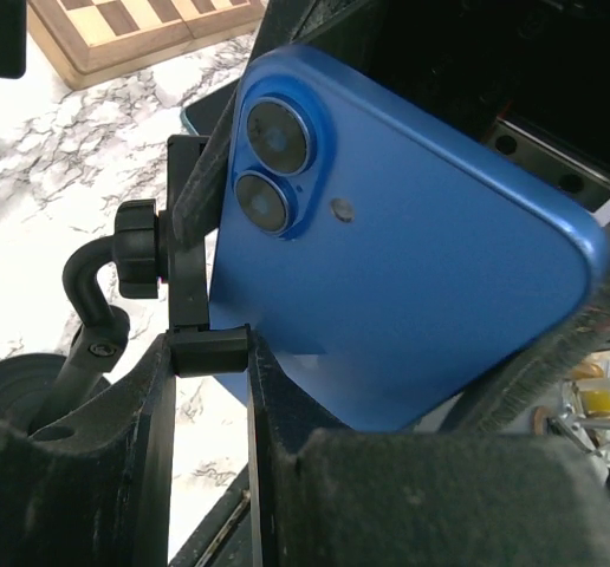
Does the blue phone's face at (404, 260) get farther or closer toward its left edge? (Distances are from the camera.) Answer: farther
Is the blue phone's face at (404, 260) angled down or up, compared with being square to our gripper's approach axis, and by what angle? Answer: up by 1 degree
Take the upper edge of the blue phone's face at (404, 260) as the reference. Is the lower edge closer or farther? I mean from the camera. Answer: farther
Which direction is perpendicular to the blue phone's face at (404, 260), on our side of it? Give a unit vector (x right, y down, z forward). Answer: x=-0.55, y=0.58, z=-0.60
